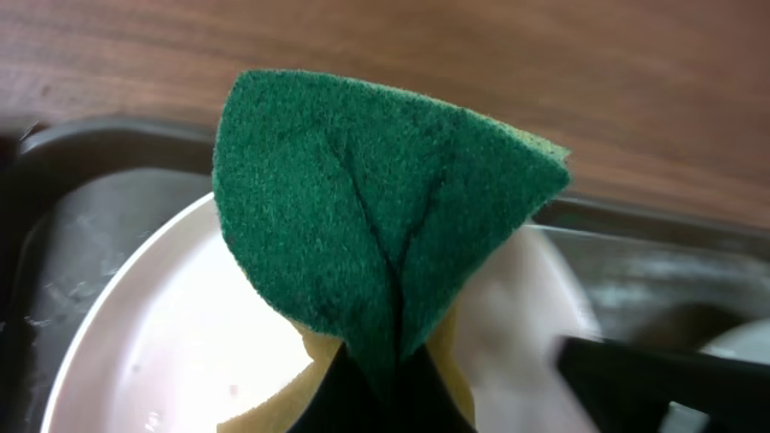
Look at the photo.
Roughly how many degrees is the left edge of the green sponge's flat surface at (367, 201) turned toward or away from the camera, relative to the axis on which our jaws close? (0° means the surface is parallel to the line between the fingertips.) 1° away.
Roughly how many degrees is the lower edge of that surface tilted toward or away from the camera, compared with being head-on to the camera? 3° toward.
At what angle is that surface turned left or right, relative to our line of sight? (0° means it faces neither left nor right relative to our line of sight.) 3° left.
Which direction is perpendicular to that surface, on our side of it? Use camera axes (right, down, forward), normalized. x=-0.01, y=-0.02, z=-1.00
